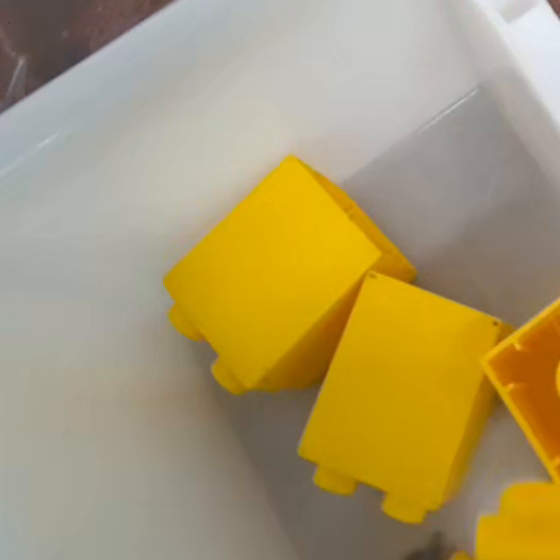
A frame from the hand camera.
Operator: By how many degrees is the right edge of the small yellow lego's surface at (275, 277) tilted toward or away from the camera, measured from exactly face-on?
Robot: 25° toward
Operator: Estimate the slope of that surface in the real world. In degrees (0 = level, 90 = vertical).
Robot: 3°
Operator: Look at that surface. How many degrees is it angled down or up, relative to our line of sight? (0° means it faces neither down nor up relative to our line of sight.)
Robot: 6° up
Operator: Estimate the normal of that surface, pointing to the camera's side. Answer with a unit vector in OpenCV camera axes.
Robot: [-0.41, -0.09, -0.91]
